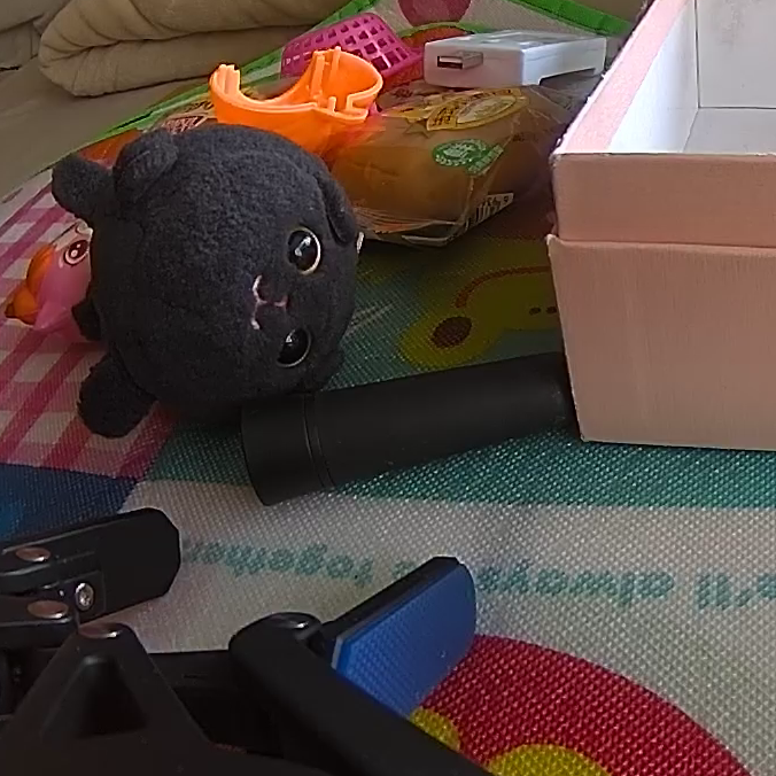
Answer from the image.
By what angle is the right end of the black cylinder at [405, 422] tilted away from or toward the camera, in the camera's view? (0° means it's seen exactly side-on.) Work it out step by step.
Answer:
Ends: right [570, 385]; left [242, 460]
Axis, left to right (right, down, forward): [0.97, -0.22, -0.08]
Result: Toward the camera by 4°.
